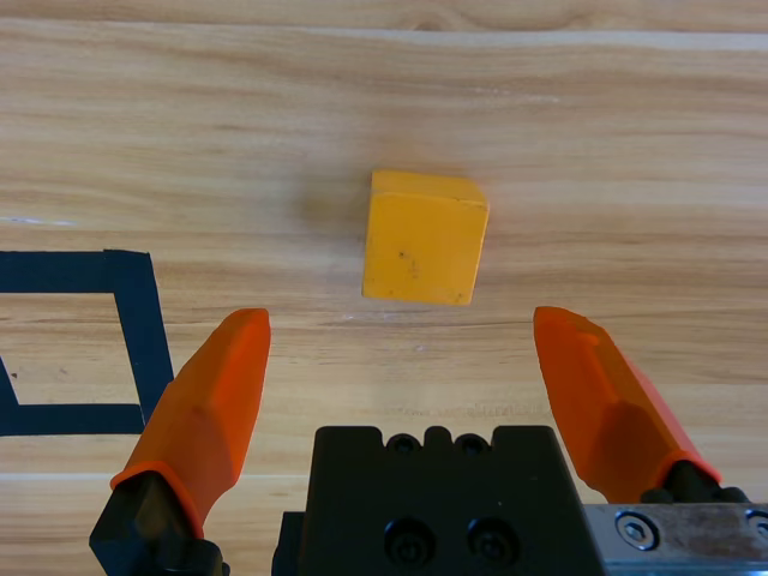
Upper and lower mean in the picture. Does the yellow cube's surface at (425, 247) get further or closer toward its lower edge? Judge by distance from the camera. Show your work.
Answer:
Normal (right, down, forward): x=0.01, y=0.39, z=-0.92
Result: further
